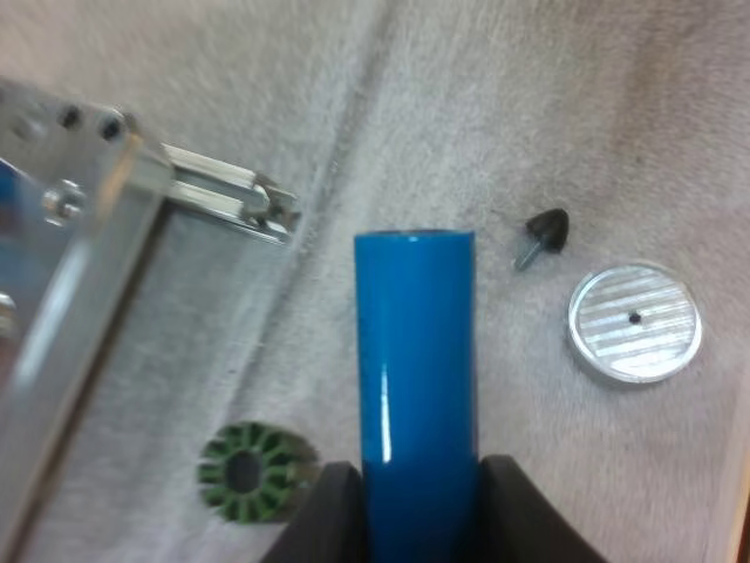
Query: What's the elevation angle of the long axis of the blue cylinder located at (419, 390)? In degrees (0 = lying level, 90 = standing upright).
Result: 18 degrees
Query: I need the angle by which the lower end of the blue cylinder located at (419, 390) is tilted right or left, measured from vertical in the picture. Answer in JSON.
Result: {"direction": "right", "degrees": 2}
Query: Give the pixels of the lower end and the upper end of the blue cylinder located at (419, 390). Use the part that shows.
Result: (426, 562) and (412, 231)
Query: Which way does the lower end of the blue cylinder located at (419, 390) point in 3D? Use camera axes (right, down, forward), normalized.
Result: [0.04, 1.00, 0.03]
